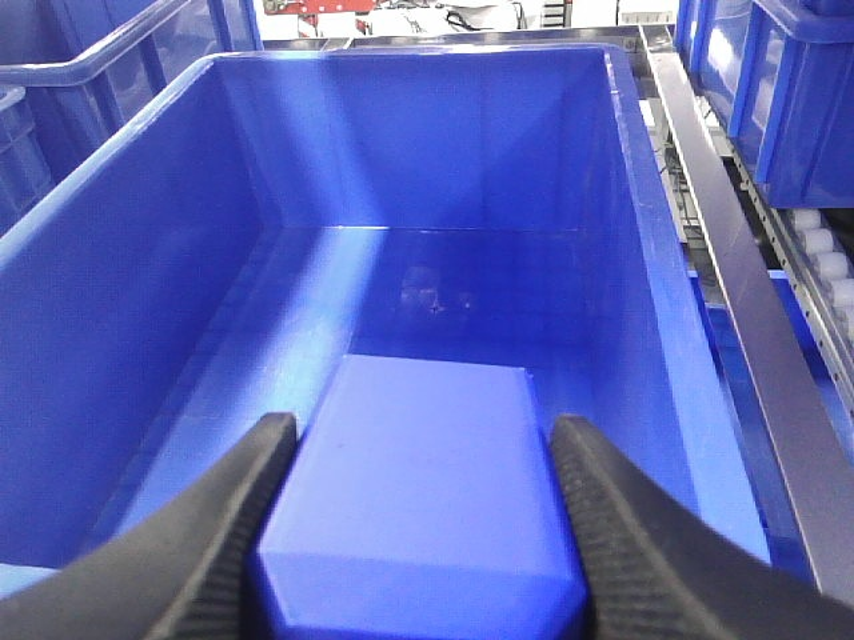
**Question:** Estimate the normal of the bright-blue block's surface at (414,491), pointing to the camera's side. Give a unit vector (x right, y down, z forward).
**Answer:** x=0.05, y=-0.89, z=-0.45

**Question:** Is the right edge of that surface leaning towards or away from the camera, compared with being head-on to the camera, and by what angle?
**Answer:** 4 deg away from the camera.

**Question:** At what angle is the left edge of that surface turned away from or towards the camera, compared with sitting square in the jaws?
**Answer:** 1 deg towards the camera.

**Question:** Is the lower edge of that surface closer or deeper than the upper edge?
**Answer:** Closer.

